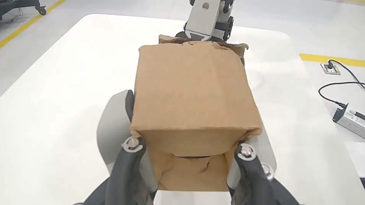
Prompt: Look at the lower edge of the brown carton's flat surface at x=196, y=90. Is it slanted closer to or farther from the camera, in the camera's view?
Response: Closer

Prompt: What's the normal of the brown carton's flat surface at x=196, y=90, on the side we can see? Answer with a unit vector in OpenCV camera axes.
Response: (-0.01, -0.62, -0.79)

